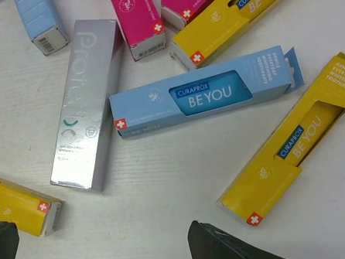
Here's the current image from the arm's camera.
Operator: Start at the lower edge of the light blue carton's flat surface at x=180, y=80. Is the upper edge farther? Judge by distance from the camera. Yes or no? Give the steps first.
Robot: Normal (right, down, forward): [-0.01, -0.24, -0.97]
Result: yes
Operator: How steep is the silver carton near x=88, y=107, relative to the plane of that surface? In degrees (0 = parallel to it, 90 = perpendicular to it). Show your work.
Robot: Ends: lower x=74, y=187; upper x=103, y=18
Axis, upper to lower (right, down, forward): [-0.13, 0.96, -0.25]
Other normal: [-0.01, -0.24, -0.97]
Result: 1°
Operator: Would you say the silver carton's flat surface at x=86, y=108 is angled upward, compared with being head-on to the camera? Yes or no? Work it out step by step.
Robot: Normal (right, down, forward): [-0.01, -0.25, -0.97]
Result: yes
